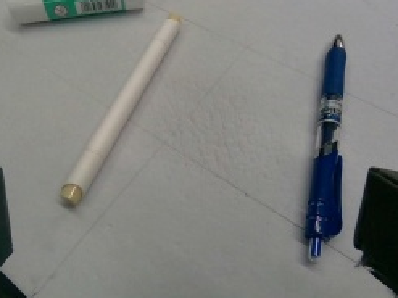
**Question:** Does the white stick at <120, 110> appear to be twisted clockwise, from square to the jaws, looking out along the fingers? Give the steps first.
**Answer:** Ends: upper <177, 15>; lower <66, 202>
Axis, lower to upper (right, down, forward): (0.35, -0.80, 0.49)
Fingers: (-0.14, -0.27, 0.95)
Result: Yes

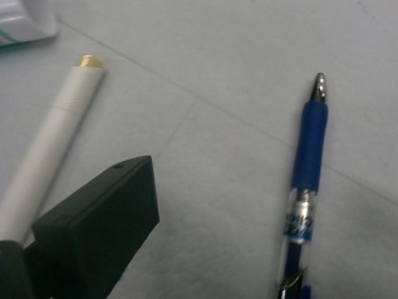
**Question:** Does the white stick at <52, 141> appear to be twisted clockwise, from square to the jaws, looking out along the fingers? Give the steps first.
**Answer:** Ends: upper <91, 56>; lower <6, 240>
Axis, lower to upper (right, down, forward): (0.31, -0.94, 0.13)
Fingers: (0.22, -0.30, 0.93)
Result: Yes

